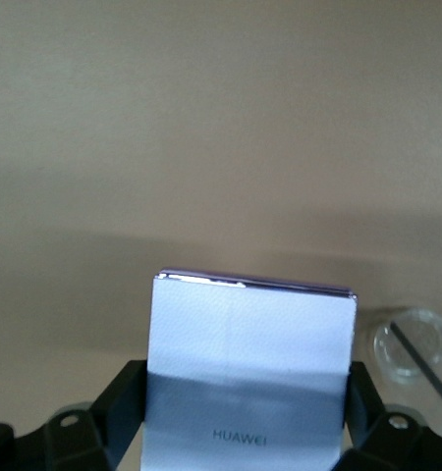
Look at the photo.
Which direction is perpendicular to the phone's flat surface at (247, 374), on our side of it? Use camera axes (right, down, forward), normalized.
x=-0.20, y=0.00, z=-0.98
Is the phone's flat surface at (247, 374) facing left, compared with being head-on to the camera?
Yes.
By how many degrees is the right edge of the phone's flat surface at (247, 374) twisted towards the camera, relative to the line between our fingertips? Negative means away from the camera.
4
